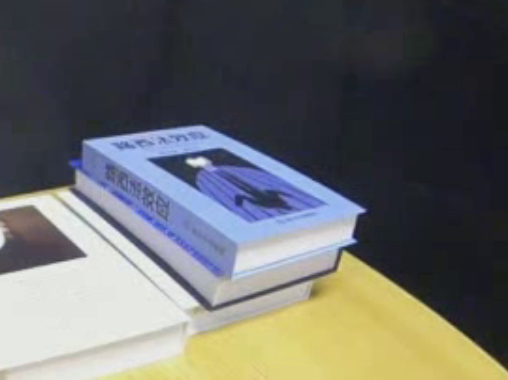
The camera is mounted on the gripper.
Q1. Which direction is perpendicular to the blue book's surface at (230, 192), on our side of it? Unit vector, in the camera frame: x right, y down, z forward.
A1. [0.15, -0.91, -0.39]

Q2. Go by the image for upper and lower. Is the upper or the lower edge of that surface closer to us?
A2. The lower edge

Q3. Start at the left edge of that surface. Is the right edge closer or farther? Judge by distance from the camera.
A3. Farther

